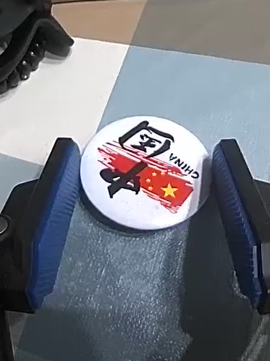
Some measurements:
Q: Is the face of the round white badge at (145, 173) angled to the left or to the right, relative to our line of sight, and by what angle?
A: Right by 1 deg.
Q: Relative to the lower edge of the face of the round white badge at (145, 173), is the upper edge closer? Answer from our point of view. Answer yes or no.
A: No.
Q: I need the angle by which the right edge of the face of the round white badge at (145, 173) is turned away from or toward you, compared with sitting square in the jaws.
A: Away by 1 deg.
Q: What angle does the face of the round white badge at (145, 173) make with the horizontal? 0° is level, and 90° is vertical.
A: 5 deg.
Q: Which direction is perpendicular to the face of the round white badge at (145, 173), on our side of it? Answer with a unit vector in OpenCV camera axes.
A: x=0.00, y=-0.41, z=-0.91
